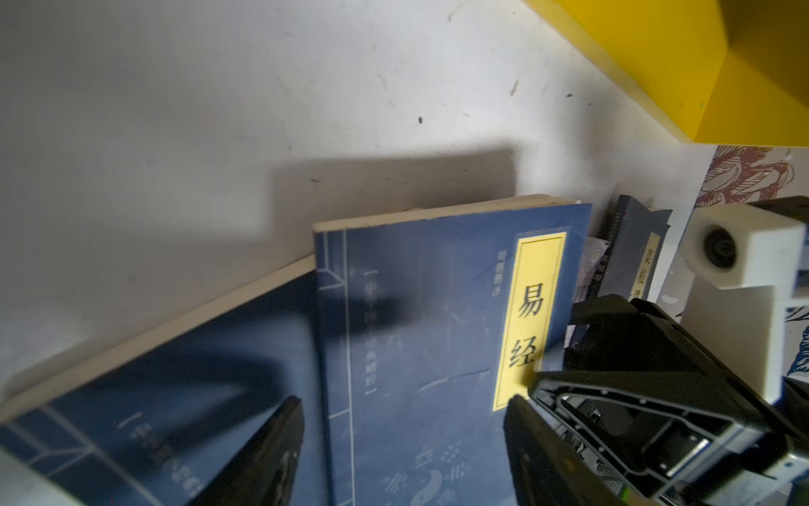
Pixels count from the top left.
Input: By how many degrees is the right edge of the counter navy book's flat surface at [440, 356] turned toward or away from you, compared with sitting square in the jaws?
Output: 25 deg away.
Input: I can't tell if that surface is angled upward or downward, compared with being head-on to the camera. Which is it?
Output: Down.
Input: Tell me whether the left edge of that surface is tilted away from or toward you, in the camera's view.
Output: Toward.
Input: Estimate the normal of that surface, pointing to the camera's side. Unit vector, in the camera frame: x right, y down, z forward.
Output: x=0.44, y=0.32, z=-0.84
